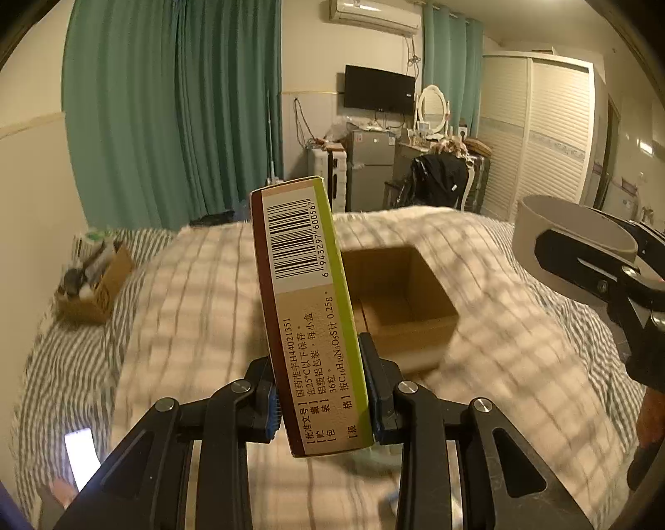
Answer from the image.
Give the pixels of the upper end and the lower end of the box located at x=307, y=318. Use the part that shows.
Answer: x=284, y=181 and x=335, y=454
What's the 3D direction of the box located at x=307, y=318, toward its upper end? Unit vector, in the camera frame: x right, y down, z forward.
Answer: [-0.20, -0.95, 0.25]
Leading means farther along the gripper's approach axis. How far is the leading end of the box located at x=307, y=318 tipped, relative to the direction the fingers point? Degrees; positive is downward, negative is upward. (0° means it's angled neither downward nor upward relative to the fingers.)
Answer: -62
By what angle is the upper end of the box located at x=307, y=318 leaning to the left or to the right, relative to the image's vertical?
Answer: 11 degrees left
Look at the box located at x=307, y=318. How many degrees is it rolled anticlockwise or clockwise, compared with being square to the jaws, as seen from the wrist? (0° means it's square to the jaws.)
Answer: 12 degrees anticlockwise
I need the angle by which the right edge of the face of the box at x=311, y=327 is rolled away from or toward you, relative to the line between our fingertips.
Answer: 6 degrees toward
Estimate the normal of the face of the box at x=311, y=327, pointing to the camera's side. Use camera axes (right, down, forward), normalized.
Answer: [-0.05, -0.24, -0.97]
